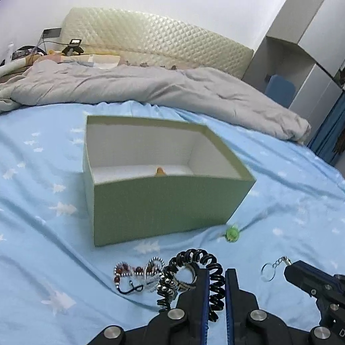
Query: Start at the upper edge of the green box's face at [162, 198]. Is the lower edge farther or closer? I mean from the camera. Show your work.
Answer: Normal (right, down, forward): x=0.38, y=0.57, z=-0.73
Result: farther
